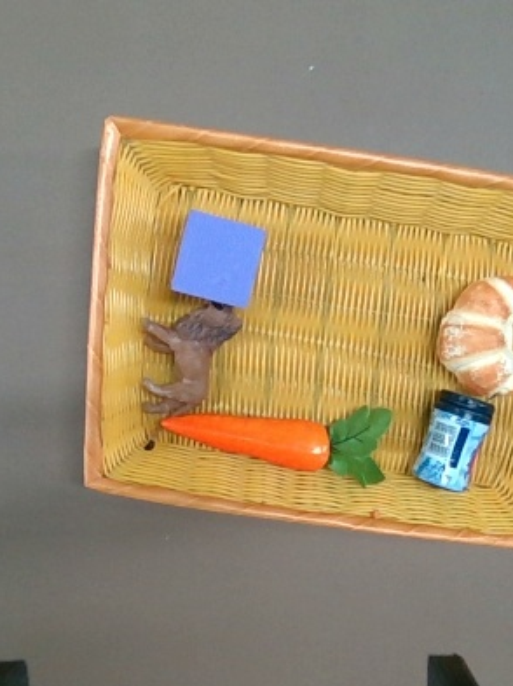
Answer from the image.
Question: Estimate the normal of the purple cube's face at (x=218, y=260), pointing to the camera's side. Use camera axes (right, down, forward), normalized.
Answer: [0.05, 0.07, -1.00]

